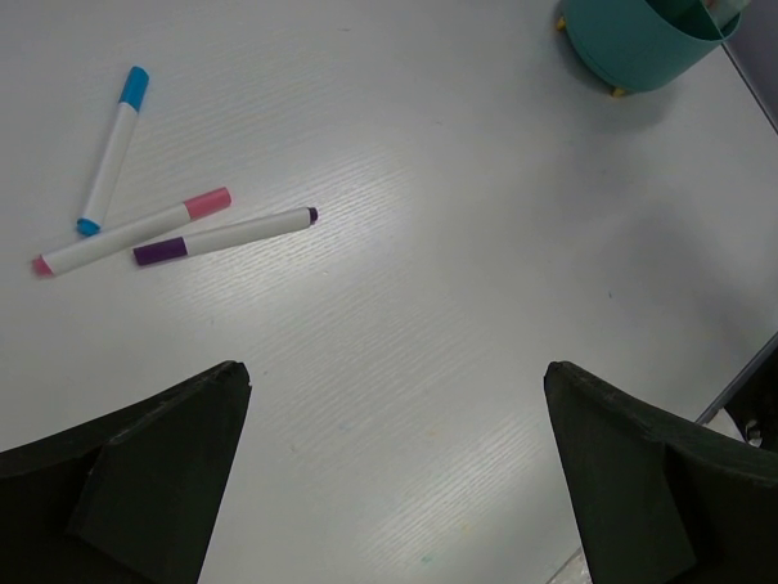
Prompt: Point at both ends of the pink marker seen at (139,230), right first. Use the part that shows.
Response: (229,194) and (35,271)

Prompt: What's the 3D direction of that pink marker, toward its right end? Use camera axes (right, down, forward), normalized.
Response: (0.80, -0.45, 0.41)

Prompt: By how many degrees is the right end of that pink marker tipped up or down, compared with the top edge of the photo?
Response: 22° up

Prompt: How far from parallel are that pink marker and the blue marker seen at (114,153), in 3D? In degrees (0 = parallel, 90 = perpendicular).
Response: 49°

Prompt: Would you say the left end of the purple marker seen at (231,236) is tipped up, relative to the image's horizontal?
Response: No

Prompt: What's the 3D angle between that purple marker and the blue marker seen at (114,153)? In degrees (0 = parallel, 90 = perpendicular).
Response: 60°

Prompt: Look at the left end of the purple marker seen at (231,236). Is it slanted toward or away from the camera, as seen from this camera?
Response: Toward

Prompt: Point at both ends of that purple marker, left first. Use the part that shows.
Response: (135,258) and (318,215)

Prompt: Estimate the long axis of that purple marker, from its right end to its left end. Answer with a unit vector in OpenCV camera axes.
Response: (-0.87, 0.28, -0.40)

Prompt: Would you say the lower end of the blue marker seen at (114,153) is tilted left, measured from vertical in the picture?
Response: Yes

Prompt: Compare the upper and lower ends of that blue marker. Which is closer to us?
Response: Lower

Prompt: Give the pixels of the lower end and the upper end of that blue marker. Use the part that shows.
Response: (87,236) and (142,68)

